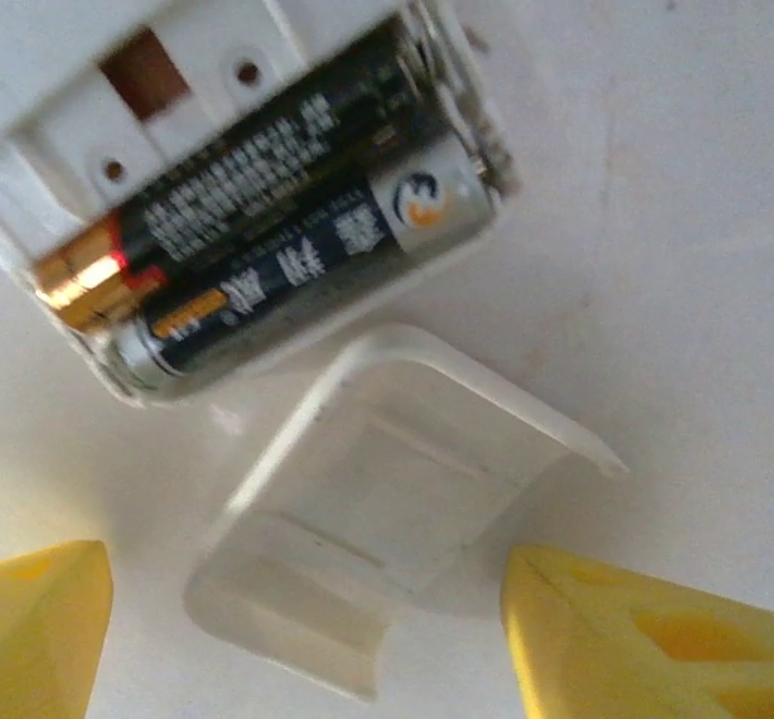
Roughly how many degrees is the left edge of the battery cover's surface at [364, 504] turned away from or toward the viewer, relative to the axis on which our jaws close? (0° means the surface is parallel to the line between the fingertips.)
2° away

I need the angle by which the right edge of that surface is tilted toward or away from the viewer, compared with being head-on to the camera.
4° away

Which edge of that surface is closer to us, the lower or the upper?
upper

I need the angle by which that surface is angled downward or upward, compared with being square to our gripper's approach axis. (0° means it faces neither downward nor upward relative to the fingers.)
0°

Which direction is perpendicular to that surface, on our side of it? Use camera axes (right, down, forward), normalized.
x=0.09, y=0.45, z=-0.89

